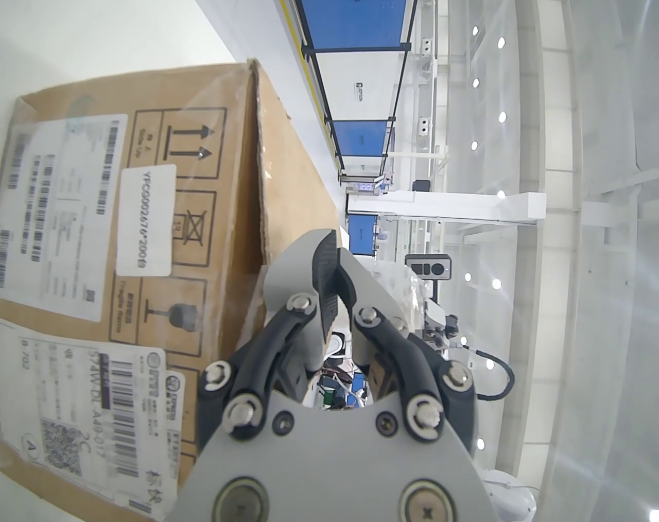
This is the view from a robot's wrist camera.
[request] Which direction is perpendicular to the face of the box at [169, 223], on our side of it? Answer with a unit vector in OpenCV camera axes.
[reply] (-0.13, -0.04, -0.99)
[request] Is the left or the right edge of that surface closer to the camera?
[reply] The right edge.
